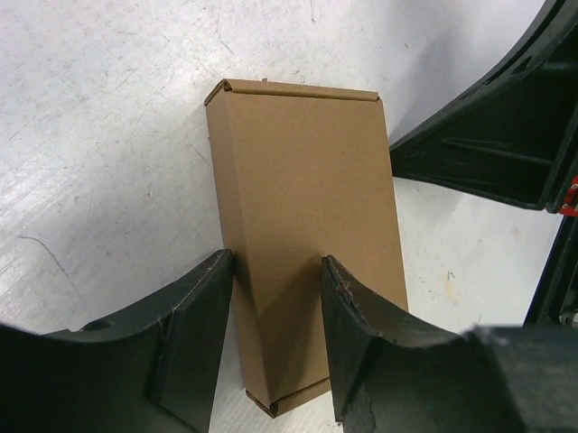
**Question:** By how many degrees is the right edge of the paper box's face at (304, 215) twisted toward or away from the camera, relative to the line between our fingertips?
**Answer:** away by 30 degrees

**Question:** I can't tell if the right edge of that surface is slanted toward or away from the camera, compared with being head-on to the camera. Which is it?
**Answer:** away

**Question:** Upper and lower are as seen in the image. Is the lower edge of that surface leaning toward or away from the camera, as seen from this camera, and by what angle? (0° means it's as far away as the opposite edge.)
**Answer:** toward by 5 degrees

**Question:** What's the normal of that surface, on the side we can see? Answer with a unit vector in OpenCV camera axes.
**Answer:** (0.49, -0.07, -0.87)

